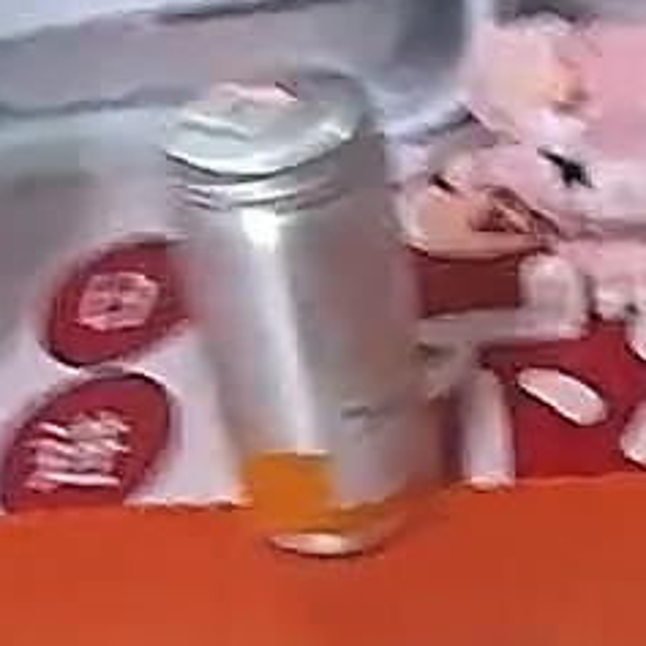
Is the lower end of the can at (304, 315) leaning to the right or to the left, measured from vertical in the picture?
to the right
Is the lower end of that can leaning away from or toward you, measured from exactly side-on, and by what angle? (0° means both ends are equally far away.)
28 degrees away from me
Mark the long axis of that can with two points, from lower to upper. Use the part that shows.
(348, 552) and (265, 78)
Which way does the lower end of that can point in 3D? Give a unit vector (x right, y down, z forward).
x=0.16, y=0.87, z=0.47
